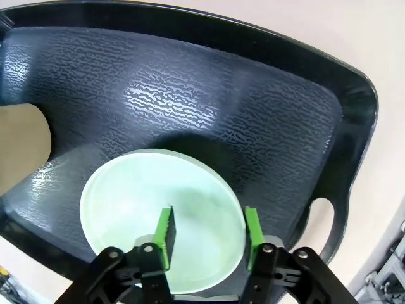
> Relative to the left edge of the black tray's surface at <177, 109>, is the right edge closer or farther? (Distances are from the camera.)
Closer.
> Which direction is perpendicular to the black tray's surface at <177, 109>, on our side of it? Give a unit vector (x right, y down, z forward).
(-0.09, 0.29, -0.95)
